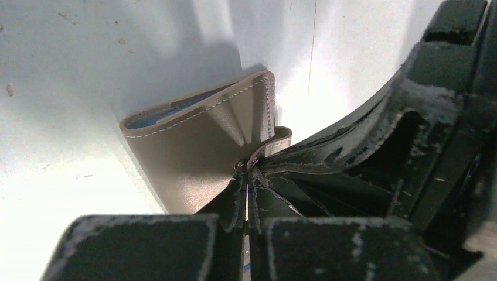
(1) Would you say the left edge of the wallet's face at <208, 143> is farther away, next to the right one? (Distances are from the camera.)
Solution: nope
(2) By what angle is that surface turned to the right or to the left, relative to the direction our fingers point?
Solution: 32 deg to the right
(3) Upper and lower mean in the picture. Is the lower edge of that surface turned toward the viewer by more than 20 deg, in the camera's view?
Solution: nope
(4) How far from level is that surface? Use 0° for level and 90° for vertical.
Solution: 6 deg
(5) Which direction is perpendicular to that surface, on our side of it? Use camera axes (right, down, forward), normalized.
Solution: [0.51, 0.46, -0.72]
